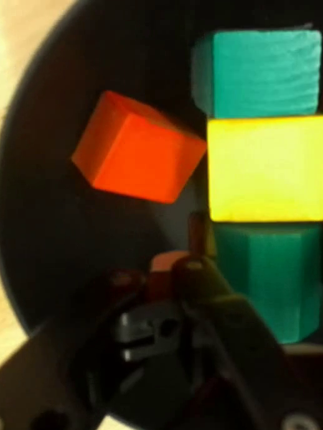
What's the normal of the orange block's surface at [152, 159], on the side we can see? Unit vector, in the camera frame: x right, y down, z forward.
x=0.44, y=0.56, z=-0.70
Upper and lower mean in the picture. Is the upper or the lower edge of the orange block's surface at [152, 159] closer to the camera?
upper
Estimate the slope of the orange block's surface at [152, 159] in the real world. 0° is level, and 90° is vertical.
32 deg
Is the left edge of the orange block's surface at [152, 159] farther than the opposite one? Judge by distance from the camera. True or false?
false
